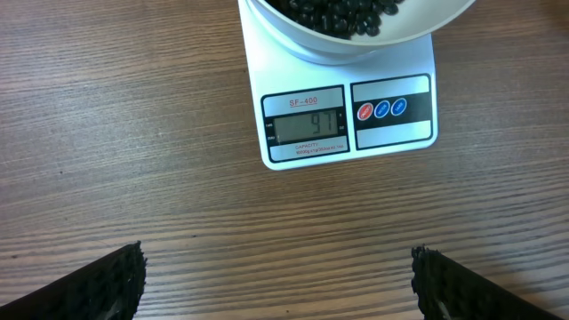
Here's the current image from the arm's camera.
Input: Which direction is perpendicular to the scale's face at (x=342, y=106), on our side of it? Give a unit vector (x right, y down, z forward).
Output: x=0.06, y=0.15, z=-0.99
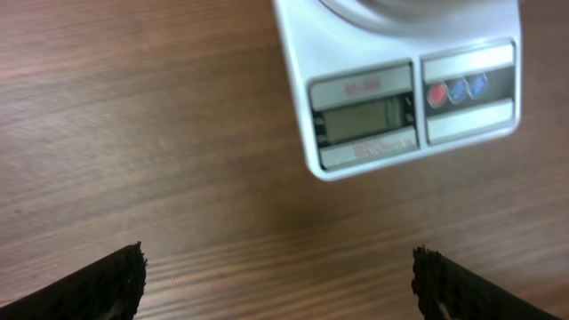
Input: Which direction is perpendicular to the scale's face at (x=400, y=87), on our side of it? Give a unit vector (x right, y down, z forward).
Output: x=0.18, y=0.20, z=-0.96
